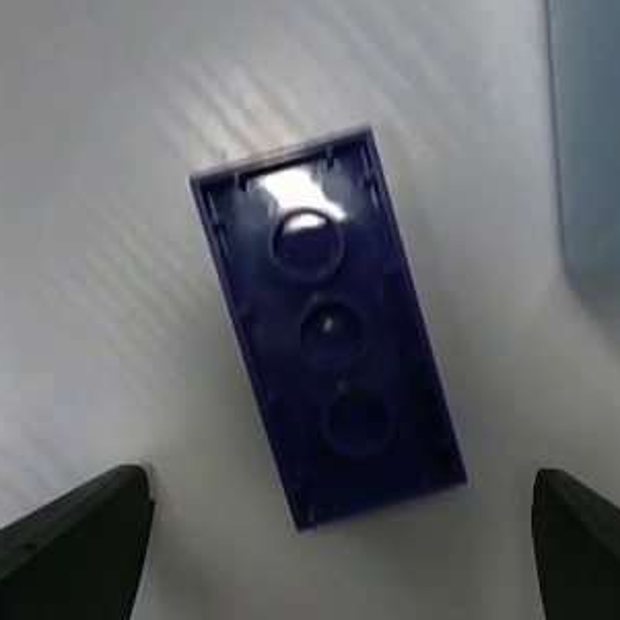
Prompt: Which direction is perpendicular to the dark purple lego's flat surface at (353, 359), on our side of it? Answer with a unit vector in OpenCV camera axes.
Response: [-0.05, 0.01, -1.00]

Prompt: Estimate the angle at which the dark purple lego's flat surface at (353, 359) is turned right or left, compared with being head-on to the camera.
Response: 0°

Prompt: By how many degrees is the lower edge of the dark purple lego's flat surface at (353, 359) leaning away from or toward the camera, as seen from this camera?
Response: Away by 4°

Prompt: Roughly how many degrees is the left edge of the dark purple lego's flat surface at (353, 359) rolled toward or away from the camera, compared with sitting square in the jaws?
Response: Toward by 2°

